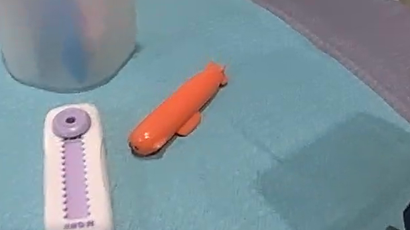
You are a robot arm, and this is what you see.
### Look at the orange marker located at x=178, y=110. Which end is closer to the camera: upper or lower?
lower

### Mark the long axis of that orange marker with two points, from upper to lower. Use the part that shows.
x=222, y=67 and x=135, y=154

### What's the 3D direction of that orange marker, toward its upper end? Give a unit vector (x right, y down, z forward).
[0.51, -0.56, 0.66]

